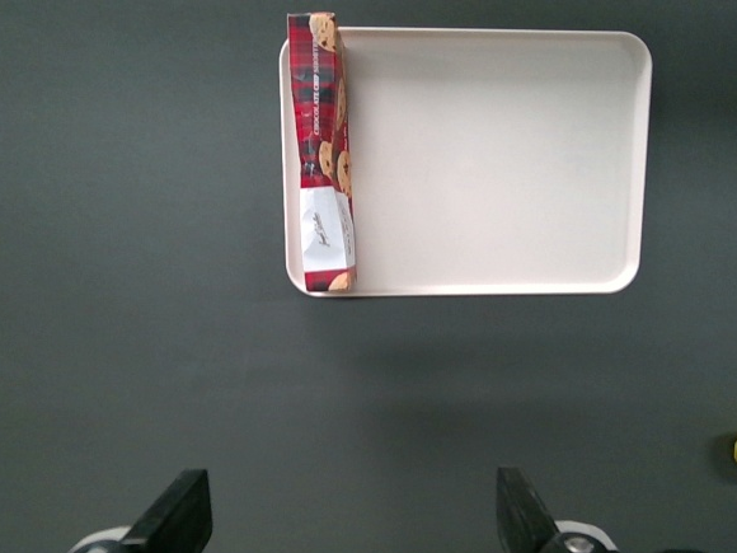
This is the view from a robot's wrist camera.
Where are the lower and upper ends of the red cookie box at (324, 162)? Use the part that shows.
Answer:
(333, 291) and (314, 13)
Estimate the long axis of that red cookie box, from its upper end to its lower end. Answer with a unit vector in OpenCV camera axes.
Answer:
x=0.06, y=1.00, z=0.06
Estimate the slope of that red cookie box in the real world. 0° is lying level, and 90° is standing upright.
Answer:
1 degree
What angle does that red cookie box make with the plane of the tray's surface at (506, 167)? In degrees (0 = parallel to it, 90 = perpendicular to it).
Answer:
2 degrees
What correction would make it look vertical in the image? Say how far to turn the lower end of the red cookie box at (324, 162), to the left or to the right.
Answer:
Turn it 4 degrees left
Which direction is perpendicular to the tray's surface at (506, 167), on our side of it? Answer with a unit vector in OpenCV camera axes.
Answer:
x=0.02, y=0.09, z=-1.00
